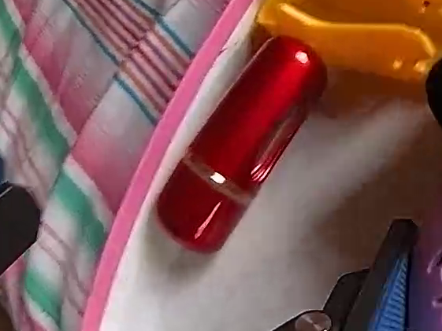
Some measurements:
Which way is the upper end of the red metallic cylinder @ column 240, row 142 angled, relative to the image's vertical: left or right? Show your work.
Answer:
Ends: upper column 309, row 43; lower column 180, row 244
Result: Right.
